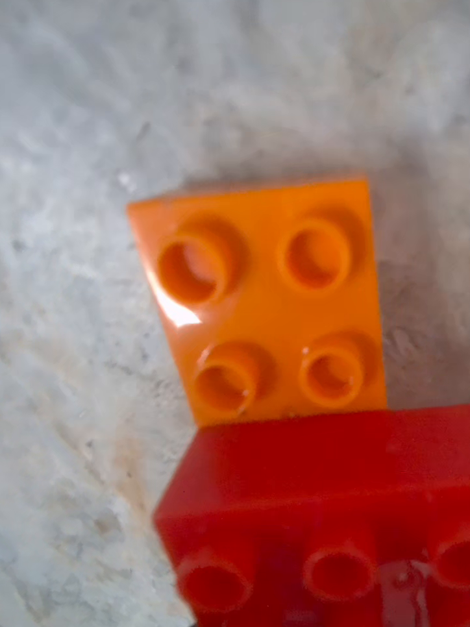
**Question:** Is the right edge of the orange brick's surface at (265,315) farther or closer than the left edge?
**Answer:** Closer

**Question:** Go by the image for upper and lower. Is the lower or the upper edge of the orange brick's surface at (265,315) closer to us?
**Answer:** Upper

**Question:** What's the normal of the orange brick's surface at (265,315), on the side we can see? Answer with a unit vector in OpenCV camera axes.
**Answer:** x=-0.26, y=0.28, z=-0.92

